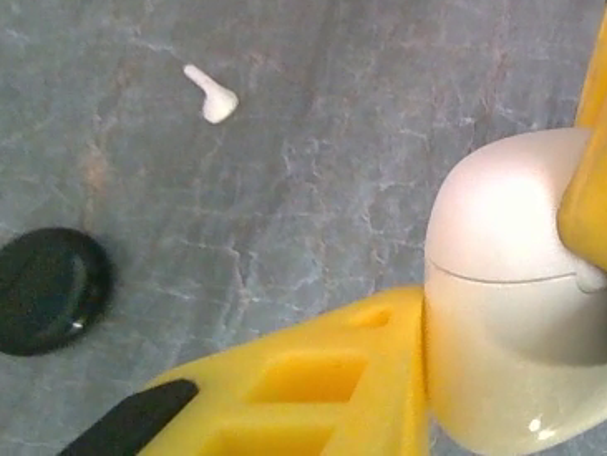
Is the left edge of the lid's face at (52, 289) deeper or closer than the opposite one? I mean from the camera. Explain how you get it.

Normal (right, down, forward): [-0.20, -0.08, -0.98]
Result: Deeper

